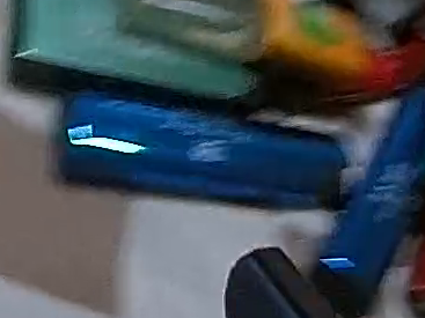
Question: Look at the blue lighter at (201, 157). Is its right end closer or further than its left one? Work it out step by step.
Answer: Ends: right (343, 178); left (58, 134)
Axis, left to right (right, down, forward): (0.88, 0.14, 0.45)
Result: further

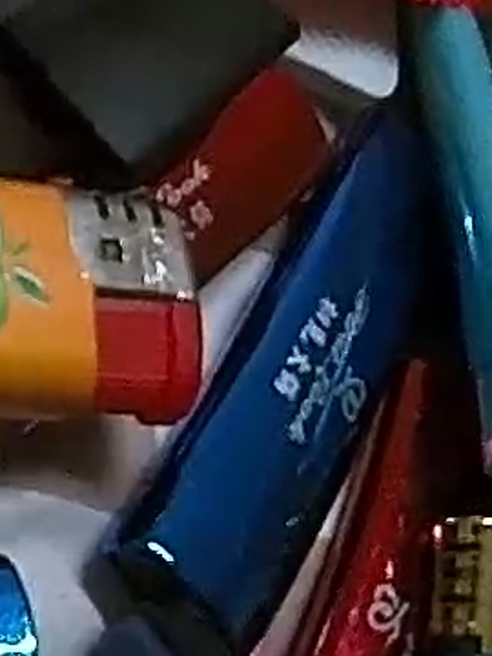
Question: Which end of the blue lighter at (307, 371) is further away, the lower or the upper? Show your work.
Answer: Ends: upper (415, 113); lower (174, 618)
Axis, lower to upper (right, down, forward): (0.39, -0.70, 0.59)
Result: upper

